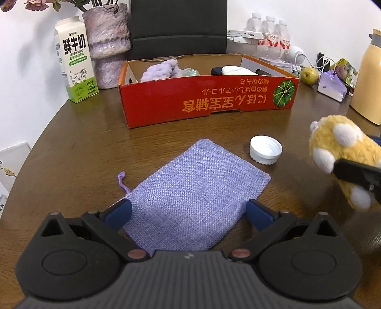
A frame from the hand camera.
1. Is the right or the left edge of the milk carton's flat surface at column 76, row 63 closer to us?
The left edge.
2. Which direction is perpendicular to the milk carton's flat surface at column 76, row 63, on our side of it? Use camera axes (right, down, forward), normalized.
x=0.77, y=0.39, z=-0.50
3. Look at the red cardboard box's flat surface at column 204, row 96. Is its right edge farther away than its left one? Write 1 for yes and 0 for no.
1
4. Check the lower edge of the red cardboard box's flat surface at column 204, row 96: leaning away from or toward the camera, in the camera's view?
Away from the camera.
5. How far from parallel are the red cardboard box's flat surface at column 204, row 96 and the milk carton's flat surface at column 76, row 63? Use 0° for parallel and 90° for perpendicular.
35 deg.
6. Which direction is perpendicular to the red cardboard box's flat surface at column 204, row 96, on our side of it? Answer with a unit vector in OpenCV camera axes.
x=0.28, y=0.67, z=-0.69
